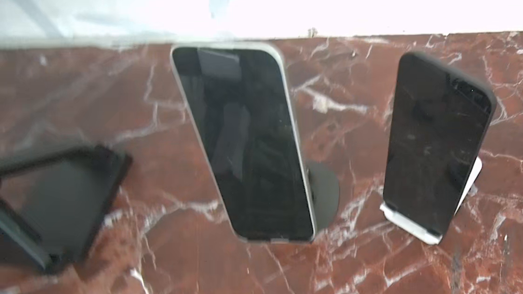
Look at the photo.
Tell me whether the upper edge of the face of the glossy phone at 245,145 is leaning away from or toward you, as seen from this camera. toward
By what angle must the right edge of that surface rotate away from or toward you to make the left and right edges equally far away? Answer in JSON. {"turn": "away", "degrees": 27}
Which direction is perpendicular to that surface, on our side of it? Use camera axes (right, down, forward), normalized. x=-0.39, y=0.38, z=-0.84
